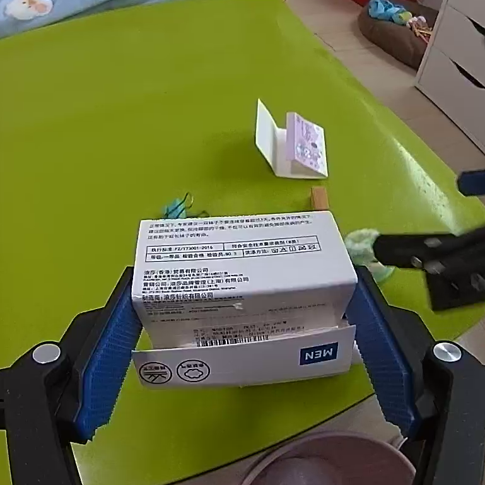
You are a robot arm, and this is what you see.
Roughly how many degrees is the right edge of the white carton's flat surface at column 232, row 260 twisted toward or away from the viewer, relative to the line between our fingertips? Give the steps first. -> Normal (right, down, forward): (0.02, -0.65, -0.76)
Line between the fingertips: (1.00, 0.01, 0.00)
Result: away from the viewer by 1°
